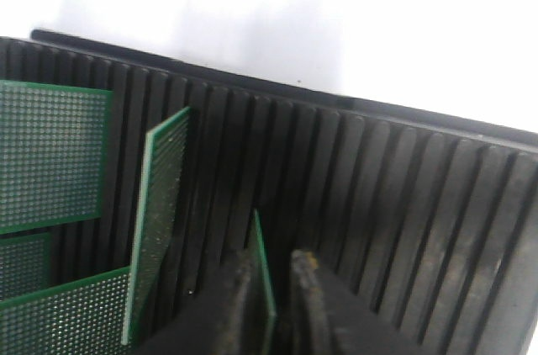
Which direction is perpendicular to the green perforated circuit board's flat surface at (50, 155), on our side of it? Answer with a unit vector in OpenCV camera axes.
(0.77, 0.26, -0.59)
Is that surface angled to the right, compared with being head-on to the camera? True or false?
True.
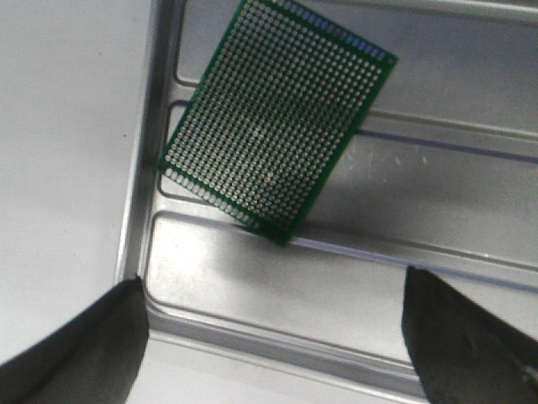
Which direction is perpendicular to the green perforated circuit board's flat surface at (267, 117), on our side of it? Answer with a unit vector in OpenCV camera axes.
(-0.18, 0.09, -0.98)
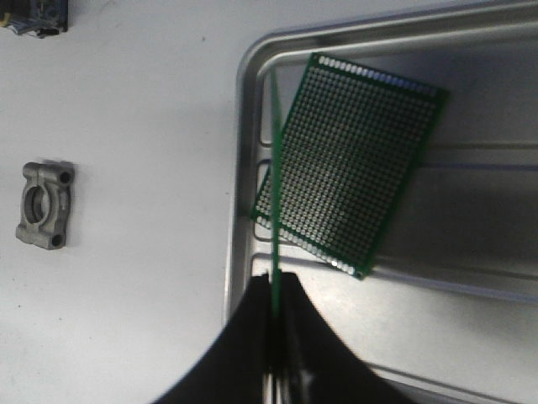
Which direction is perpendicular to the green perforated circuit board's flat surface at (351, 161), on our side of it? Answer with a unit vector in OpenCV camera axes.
(-0.52, 0.02, -0.85)
